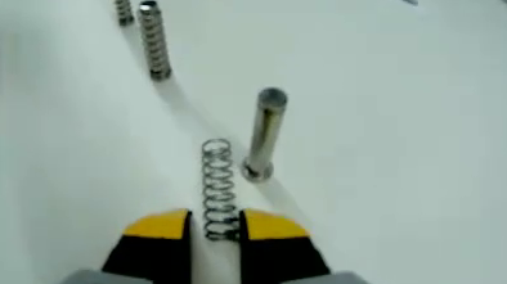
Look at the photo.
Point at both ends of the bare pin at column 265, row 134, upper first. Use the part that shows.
column 275, row 87 and column 254, row 180
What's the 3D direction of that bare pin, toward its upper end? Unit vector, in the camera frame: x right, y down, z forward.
(0.09, -0.54, -0.83)
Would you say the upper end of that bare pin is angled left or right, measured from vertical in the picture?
right
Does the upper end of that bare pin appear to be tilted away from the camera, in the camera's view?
no
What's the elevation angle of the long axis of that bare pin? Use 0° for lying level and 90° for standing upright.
90°
